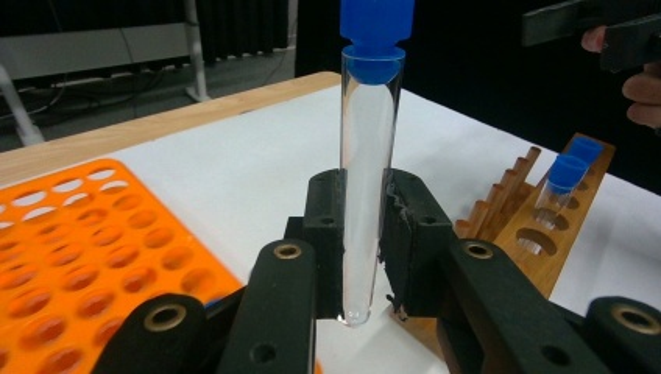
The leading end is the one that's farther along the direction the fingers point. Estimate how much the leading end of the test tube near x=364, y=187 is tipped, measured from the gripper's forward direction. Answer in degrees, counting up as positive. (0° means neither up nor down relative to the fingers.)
-75
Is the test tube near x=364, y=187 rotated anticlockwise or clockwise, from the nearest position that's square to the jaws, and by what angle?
Clockwise by 1 degree
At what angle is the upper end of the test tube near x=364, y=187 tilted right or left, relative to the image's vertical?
Right by 5 degrees
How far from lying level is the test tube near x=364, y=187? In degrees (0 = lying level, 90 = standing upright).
82 degrees
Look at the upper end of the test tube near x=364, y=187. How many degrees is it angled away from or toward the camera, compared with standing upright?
Away by 4 degrees
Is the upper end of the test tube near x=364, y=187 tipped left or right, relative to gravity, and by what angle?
Left by 7 degrees
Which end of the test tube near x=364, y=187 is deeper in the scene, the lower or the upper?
Lower
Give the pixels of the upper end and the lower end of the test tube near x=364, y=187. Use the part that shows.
x=375, y=46 and x=352, y=326
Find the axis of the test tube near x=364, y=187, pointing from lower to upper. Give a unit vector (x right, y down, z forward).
[0.01, -0.84, -0.54]
